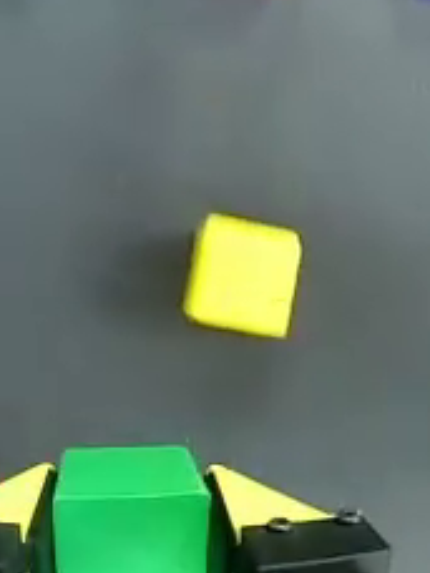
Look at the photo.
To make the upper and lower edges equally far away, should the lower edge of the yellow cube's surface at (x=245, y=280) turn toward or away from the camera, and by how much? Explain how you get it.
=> Normal (right, down, forward): x=0.13, y=-0.07, z=-0.99
Result: turn it away from the camera by 5 deg
